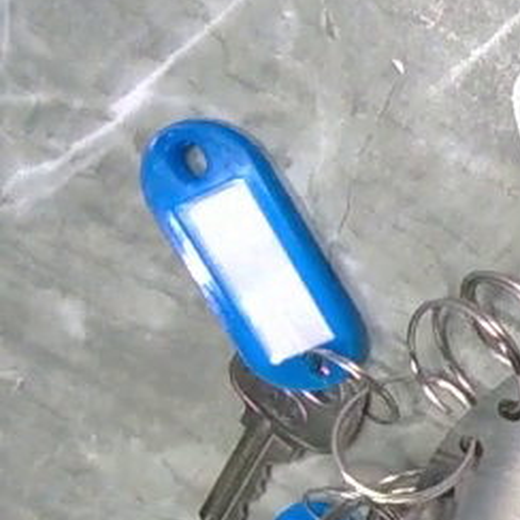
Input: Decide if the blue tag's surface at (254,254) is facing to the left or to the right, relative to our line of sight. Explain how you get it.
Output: Normal (right, down, forward): [-0.59, 0.25, -0.77]
Result: left
